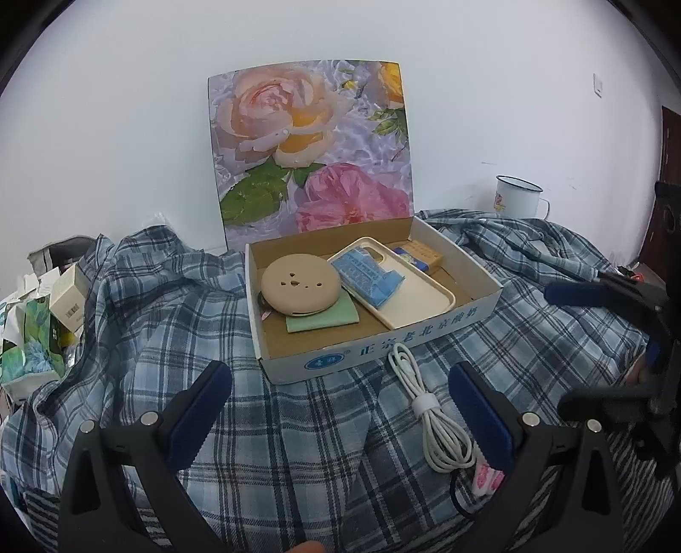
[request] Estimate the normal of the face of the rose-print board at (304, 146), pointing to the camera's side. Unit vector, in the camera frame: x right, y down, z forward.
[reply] [0.20, 0.32, -0.92]
